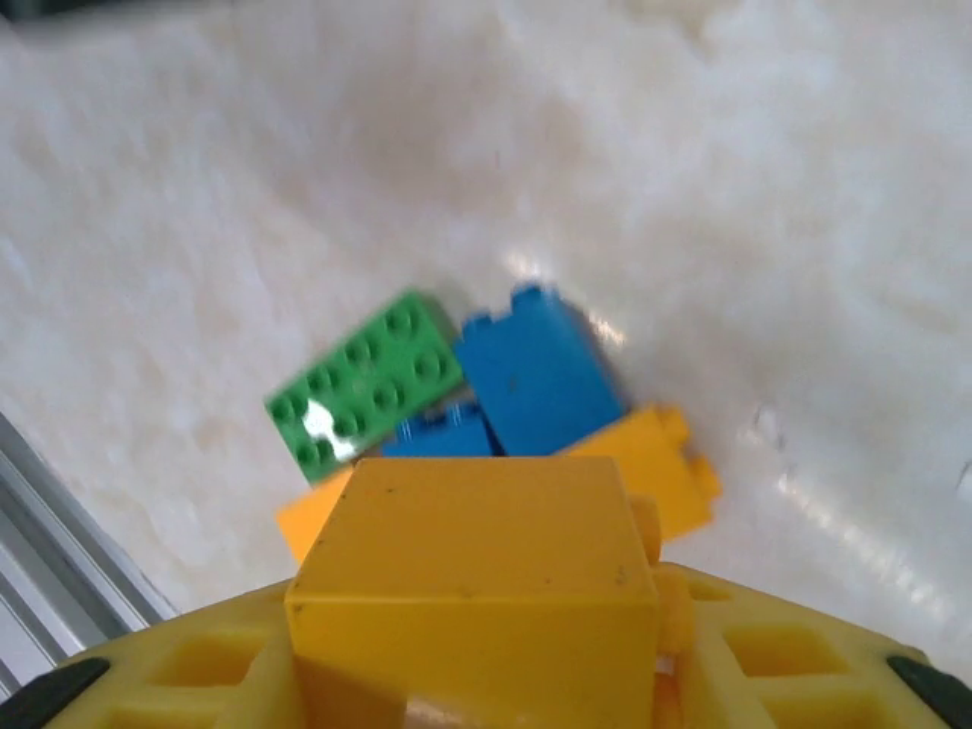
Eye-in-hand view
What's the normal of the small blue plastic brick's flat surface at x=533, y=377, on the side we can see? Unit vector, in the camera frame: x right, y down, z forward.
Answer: (-0.29, 0.00, -0.96)
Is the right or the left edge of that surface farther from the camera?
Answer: The left edge.
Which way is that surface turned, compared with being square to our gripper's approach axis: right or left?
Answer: Left.
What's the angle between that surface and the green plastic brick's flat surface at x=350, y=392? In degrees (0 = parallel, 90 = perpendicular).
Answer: 4 deg.
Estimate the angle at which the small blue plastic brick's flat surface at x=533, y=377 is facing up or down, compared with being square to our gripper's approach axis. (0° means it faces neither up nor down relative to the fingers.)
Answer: 25 deg up.
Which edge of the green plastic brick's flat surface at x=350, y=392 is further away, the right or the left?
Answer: The left edge.
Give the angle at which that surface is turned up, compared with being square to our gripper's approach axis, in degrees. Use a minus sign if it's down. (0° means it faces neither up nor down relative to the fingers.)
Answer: 27
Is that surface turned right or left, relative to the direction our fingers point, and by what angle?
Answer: 22 deg left.
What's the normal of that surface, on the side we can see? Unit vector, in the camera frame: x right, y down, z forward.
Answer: (-0.34, -0.02, -0.94)
